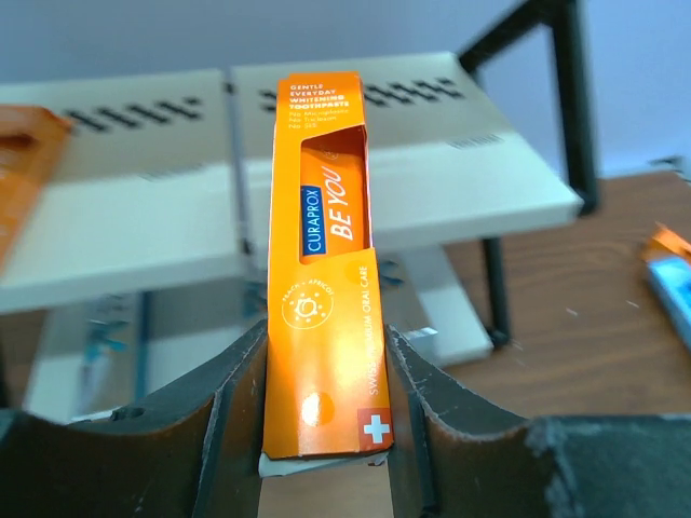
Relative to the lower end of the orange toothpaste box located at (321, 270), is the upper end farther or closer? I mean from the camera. farther
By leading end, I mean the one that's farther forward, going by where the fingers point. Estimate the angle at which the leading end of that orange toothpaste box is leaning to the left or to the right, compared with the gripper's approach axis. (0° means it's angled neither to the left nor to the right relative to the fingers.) left by 3°
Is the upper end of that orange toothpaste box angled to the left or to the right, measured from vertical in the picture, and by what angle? left by 1°
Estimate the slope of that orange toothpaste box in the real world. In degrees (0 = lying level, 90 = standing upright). 10°
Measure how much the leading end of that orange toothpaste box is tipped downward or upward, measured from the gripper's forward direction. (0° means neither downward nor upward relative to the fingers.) up by 11°
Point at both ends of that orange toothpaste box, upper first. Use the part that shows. (318, 72) and (325, 472)
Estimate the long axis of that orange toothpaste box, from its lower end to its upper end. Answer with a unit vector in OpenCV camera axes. (-0.04, -0.85, 0.52)
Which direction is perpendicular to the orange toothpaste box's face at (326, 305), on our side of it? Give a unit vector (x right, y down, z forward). (0.01, -0.50, -0.87)
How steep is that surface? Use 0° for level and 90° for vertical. 12°
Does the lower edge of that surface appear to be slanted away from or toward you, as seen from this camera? toward
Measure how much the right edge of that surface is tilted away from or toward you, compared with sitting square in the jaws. away by 1°
